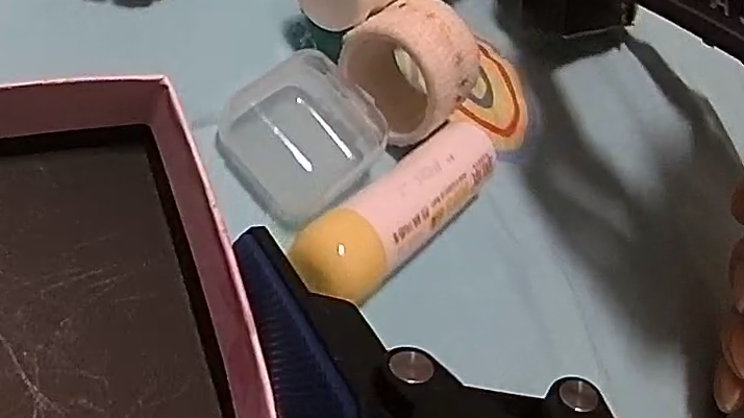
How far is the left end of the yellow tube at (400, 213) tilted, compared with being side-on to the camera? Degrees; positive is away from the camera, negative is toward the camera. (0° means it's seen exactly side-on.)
-40
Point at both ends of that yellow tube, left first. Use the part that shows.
(308, 289) and (486, 132)
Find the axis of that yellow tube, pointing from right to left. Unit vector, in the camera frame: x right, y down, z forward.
x=-0.63, y=0.49, z=-0.60
